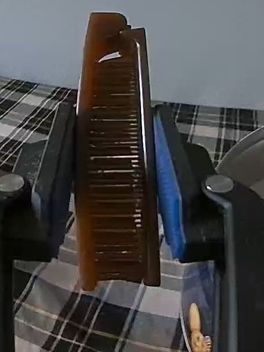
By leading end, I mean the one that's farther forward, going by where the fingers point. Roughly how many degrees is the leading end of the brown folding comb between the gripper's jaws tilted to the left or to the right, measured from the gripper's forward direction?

0 degrees

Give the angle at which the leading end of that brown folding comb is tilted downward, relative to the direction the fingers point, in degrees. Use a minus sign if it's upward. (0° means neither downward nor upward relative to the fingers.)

-34

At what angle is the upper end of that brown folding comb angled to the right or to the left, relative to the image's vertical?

To the left by 1 degree

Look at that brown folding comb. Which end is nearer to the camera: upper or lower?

The lower end

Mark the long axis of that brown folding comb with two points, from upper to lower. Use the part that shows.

(114, 12) and (117, 290)

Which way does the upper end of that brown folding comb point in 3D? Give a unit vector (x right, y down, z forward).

(-0.03, -0.96, 0.28)

